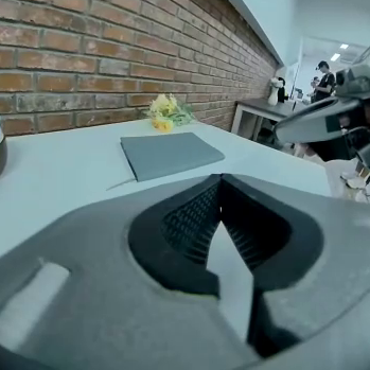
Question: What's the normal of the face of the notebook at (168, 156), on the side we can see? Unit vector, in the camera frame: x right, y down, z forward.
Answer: x=0.16, y=-0.73, z=-0.67

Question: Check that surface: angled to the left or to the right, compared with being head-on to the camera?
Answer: right

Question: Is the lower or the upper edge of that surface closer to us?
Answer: lower

